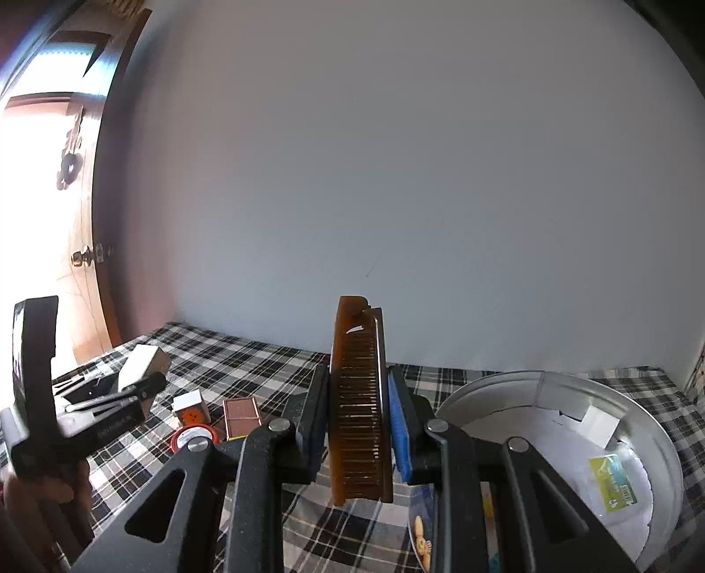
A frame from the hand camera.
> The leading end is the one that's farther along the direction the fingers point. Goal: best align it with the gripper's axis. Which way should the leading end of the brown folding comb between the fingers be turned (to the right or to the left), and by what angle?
0 deg
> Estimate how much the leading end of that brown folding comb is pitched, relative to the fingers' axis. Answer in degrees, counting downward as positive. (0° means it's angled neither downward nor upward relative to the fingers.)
-34
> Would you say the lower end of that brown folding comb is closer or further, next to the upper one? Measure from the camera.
Closer
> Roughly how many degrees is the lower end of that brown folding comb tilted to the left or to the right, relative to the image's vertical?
1 deg right
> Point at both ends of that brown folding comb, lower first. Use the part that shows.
(360, 506) and (358, 296)
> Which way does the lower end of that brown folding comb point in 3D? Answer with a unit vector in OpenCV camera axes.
x=0.00, y=0.71, z=-0.70
